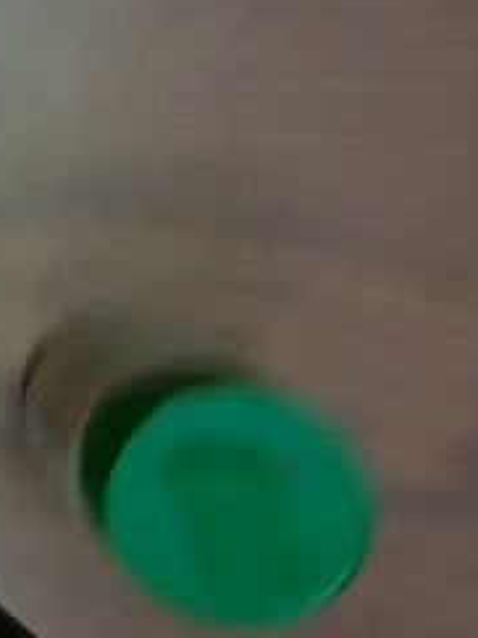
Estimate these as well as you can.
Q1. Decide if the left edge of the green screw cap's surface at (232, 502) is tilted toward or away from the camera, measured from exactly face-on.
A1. Toward.

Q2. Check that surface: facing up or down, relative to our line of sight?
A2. Down.

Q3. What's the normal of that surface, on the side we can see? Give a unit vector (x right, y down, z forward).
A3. (0.41, 0.19, -0.89)

